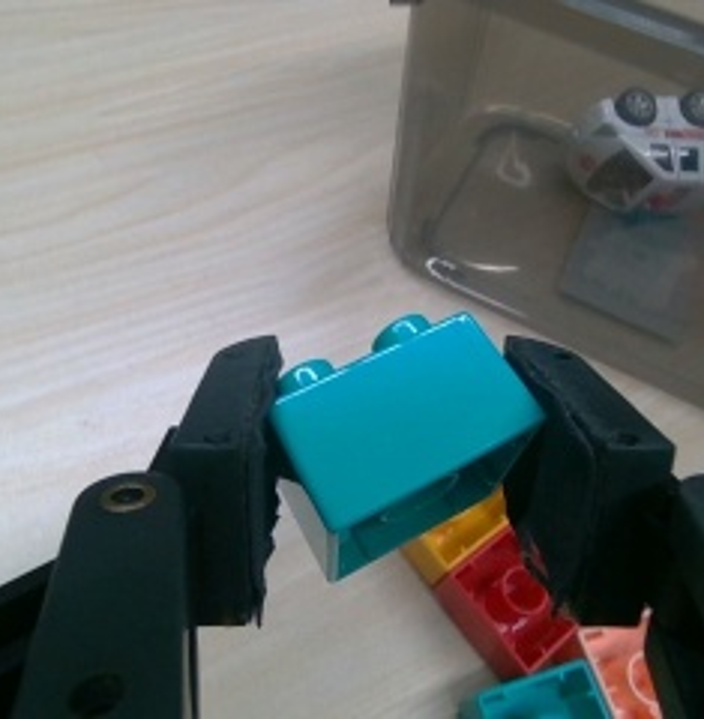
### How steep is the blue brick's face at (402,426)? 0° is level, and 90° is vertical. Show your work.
Normal (right, down, forward): [0.02, -0.43, -0.90]
Up: [0.11, -0.52, -0.85]
Result: 8 deg

